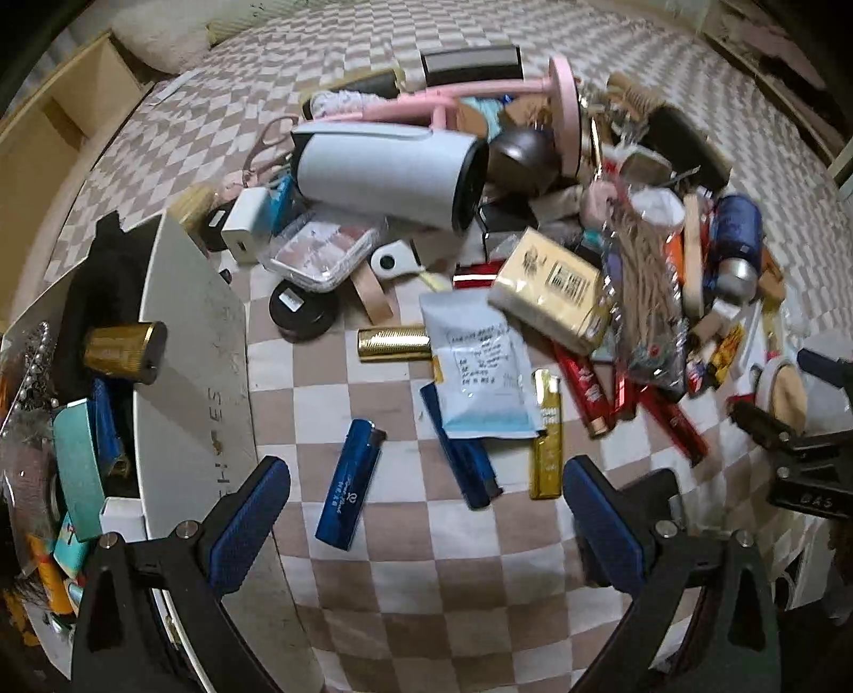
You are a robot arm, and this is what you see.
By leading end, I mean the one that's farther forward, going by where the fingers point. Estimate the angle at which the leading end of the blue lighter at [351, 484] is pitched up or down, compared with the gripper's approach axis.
58° up

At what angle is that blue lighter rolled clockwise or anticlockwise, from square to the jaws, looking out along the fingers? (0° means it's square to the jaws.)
20° clockwise

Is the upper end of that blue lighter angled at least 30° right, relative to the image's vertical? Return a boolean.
false

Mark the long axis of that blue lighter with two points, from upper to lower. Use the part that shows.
[372, 421] and [331, 546]

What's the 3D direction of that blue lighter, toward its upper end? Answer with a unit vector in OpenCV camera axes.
(0.29, -0.89, 0.34)

